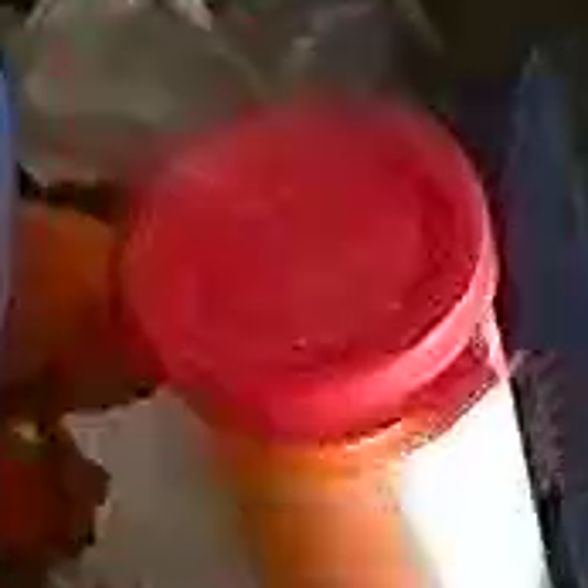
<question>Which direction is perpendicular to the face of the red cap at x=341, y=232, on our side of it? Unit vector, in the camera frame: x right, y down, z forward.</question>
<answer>(-0.13, -0.67, -0.73)</answer>
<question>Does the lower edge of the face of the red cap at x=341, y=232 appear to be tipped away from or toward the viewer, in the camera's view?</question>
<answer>toward the viewer</answer>
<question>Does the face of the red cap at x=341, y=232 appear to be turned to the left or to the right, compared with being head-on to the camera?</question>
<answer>to the left</answer>
